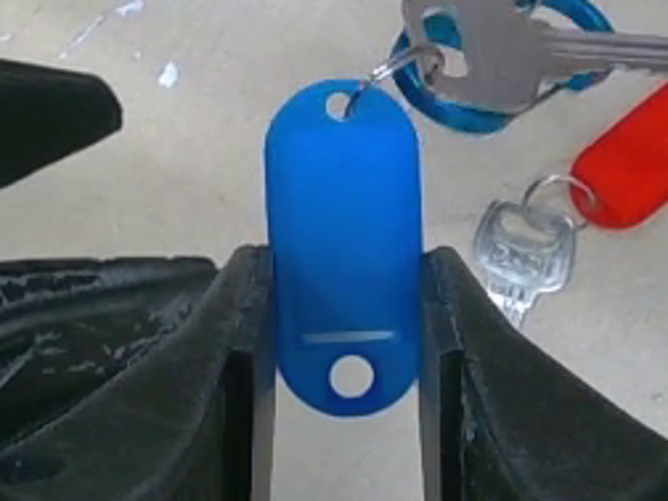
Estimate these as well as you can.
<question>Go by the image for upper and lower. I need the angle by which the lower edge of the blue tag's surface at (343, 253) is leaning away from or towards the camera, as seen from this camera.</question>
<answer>12 degrees away</answer>
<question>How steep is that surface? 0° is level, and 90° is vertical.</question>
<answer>20 degrees</answer>
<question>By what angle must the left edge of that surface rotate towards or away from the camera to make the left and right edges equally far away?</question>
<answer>turn it 3 degrees away from the camera</answer>
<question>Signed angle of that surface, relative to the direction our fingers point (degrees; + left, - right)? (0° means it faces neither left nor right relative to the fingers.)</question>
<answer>-5</answer>
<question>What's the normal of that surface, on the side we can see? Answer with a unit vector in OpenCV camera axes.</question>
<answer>x=0.04, y=0.20, z=-0.98</answer>
